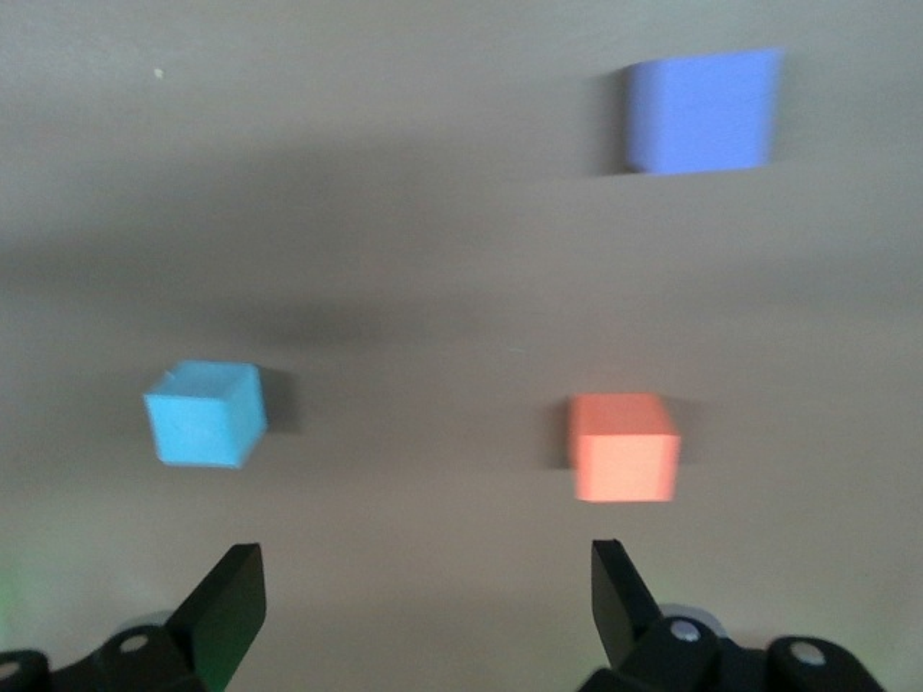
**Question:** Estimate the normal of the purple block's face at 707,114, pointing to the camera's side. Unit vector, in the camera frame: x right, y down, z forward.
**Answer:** x=-0.06, y=0.43, z=-0.90

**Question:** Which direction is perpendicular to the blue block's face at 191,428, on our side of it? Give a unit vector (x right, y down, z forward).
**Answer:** x=-0.05, y=0.38, z=-0.92

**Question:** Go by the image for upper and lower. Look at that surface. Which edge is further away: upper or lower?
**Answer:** The lower edge

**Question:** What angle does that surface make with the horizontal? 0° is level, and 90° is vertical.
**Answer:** 4°

